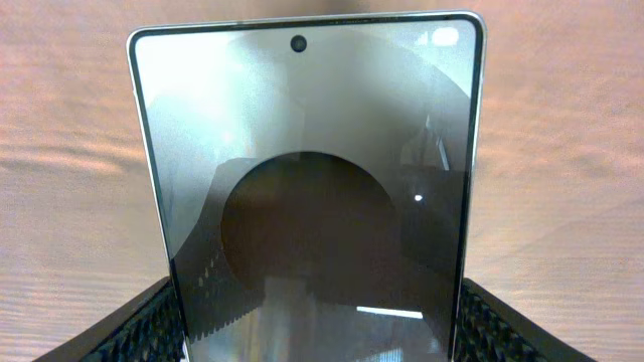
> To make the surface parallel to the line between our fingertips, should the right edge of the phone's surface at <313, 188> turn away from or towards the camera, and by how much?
Turn it away from the camera by 4°.
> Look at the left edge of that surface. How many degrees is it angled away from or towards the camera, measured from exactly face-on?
Away from the camera by 6°.
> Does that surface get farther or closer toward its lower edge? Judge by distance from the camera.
Farther.
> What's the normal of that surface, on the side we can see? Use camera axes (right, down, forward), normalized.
x=-0.08, y=0.23, z=-0.97
